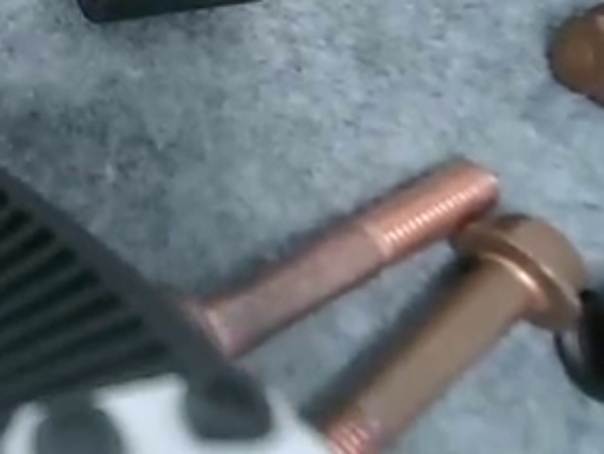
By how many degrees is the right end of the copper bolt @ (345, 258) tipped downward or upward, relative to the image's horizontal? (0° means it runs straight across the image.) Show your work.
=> Ends: right (490, 172); left (208, 339)
Result: 31° upward
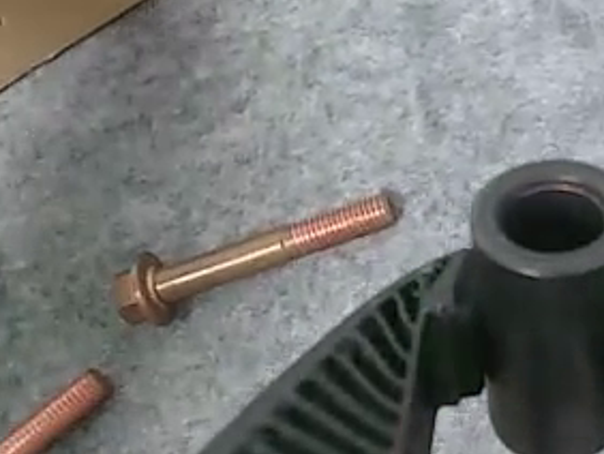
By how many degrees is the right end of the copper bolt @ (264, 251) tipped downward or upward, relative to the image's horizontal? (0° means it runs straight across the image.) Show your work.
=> Ends: right (397, 206); left (116, 302)
Result: 19° upward
